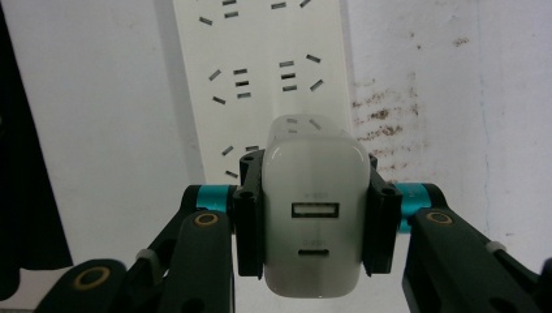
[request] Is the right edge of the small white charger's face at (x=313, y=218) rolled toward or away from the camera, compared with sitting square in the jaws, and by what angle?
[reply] Toward the camera by 1 degree.
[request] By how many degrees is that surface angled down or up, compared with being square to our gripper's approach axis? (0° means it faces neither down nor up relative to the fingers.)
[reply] Up by 3 degrees.
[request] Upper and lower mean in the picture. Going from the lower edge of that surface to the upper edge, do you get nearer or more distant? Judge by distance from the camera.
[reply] Nearer.
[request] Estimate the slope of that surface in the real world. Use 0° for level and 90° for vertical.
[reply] 7 degrees.
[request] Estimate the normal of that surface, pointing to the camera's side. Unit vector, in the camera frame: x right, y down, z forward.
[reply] x=-0.02, y=0.25, z=-0.97
